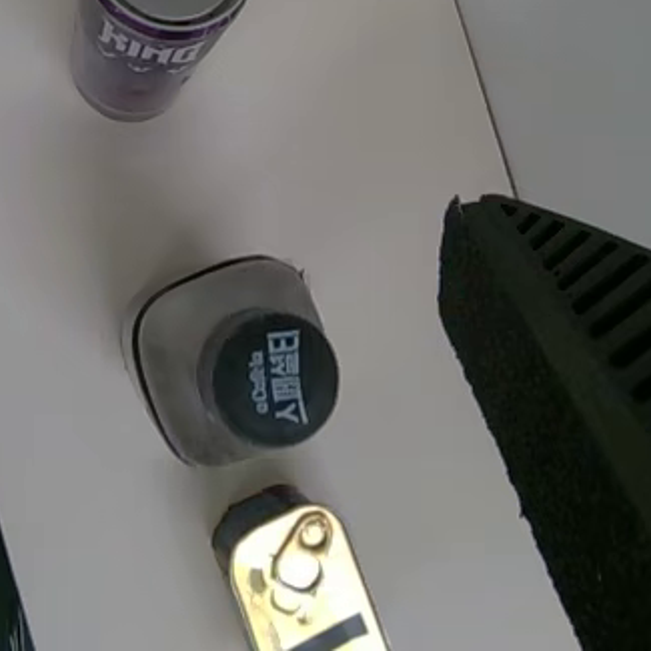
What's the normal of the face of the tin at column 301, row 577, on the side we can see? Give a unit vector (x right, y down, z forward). x=0.32, y=0.10, z=-0.94
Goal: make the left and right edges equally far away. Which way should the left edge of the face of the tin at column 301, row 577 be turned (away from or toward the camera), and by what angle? turn it 18° away from the camera
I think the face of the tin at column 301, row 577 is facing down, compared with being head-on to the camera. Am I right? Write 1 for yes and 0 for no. 1
